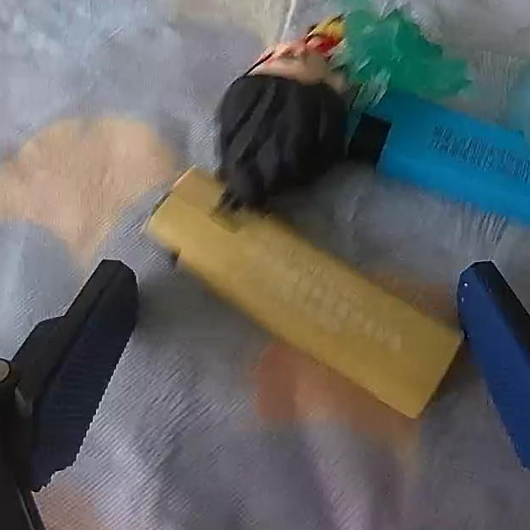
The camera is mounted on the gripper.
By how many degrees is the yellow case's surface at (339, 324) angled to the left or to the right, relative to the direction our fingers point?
2° to the left.
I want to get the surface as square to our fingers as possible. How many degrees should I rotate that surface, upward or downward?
Turn it 42° downward.
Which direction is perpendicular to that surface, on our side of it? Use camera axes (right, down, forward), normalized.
[-0.06, -0.21, -0.98]
